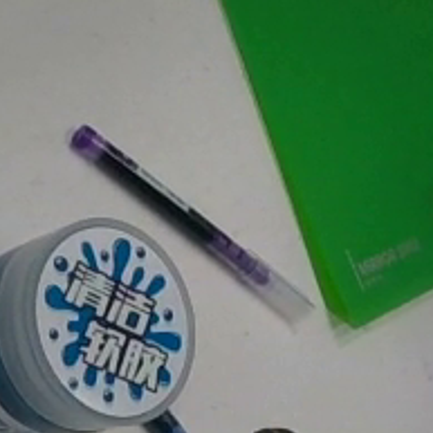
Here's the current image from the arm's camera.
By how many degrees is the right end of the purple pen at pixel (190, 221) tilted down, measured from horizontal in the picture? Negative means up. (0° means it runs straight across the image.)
39

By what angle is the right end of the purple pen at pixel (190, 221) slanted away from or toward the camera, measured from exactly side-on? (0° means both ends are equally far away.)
away from the camera by 30°

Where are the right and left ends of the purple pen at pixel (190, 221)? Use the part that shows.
(306, 315) and (76, 129)

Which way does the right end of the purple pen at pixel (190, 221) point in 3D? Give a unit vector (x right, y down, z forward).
(0.66, 0.56, 0.50)

